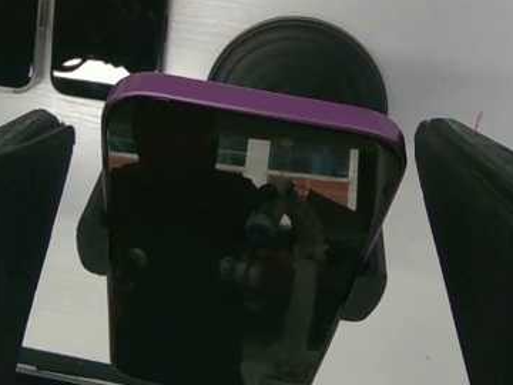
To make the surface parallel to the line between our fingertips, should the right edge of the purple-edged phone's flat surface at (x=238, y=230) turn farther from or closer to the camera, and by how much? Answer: Turn it 5° farther from the camera.
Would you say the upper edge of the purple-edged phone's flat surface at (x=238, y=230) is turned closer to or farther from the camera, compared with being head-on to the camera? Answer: Closer to the camera.
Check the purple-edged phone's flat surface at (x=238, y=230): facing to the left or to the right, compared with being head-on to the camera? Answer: To the left.
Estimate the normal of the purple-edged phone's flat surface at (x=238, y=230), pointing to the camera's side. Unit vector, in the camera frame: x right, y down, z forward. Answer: [-0.09, 0.76, -0.64]
